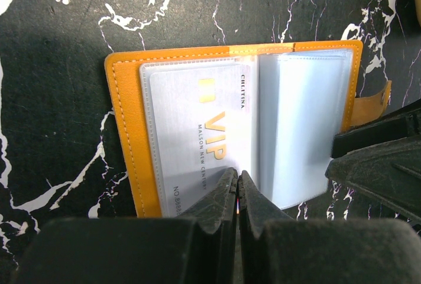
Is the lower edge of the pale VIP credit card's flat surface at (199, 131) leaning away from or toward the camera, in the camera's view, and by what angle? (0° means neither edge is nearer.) 17 degrees away from the camera
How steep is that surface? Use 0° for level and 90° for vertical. 1 degree
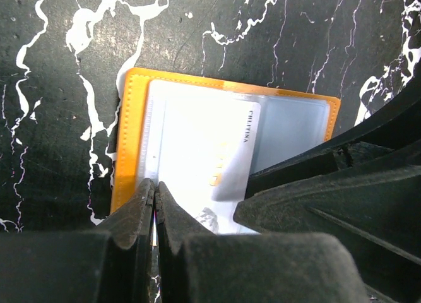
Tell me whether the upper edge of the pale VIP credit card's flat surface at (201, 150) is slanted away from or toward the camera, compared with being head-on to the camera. toward the camera
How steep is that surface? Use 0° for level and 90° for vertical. 7 degrees
